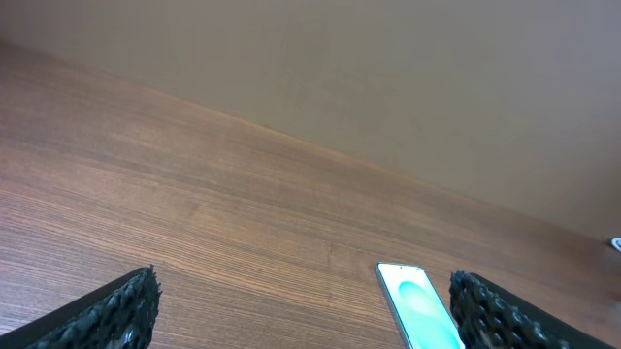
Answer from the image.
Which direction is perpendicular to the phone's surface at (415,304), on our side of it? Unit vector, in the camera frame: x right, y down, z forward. x=0.29, y=-0.82, z=-0.49
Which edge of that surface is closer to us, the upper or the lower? lower
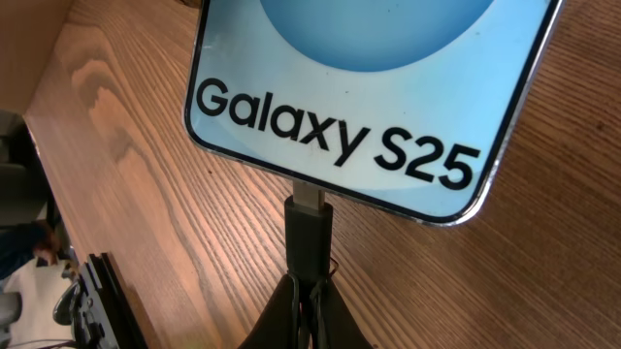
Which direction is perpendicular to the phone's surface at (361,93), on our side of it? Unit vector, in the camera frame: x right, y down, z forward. x=-0.29, y=0.14, z=-0.94
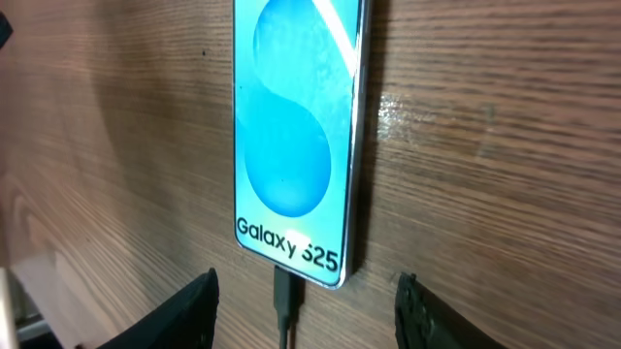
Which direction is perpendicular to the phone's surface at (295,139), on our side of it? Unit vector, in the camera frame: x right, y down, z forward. x=-0.58, y=0.14, z=-0.80
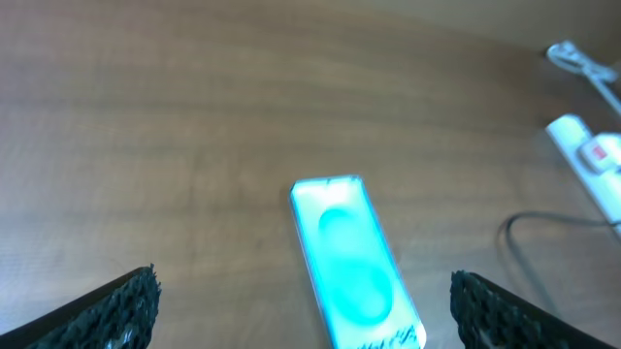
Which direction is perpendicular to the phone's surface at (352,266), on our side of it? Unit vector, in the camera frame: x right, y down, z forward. x=0.31, y=-0.51, z=-0.80
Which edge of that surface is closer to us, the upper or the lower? lower
